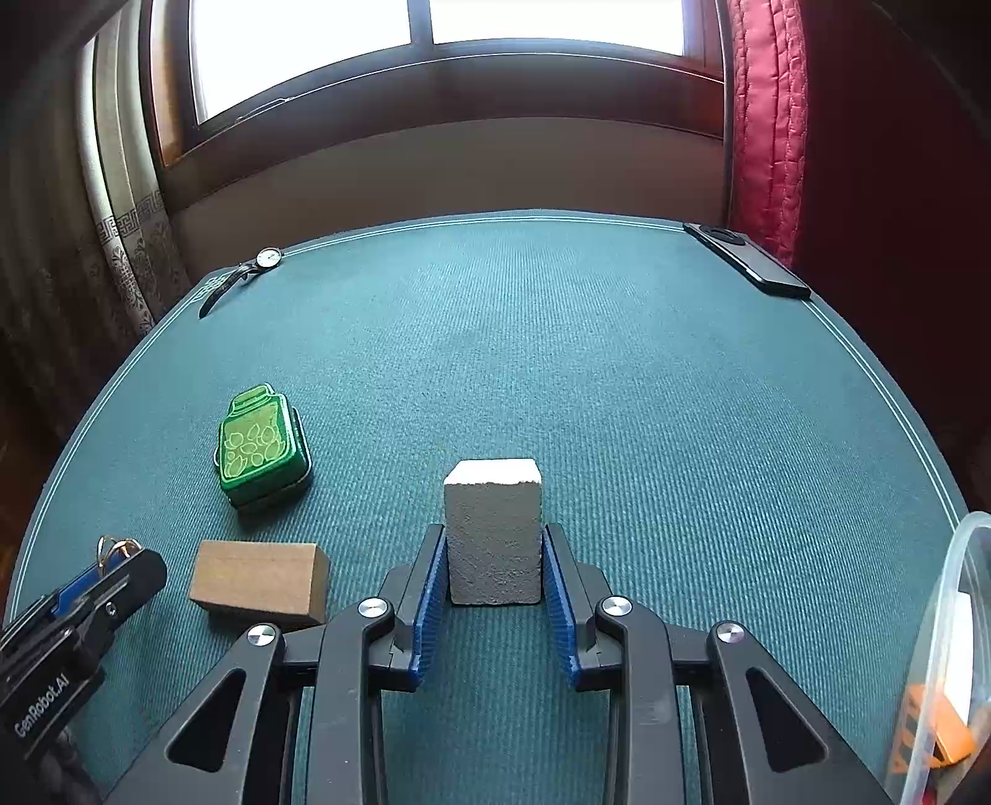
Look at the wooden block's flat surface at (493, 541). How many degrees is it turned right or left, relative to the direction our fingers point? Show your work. Normal (right, down, forward): [-0.04, 0.07, -1.00]
Fingers: [0.00, -0.17, 0.99]
Result: 2° left.
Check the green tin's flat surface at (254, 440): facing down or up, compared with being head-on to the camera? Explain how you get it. Normal (right, down, forward): [-0.03, -0.70, -0.71]
Result: Up.
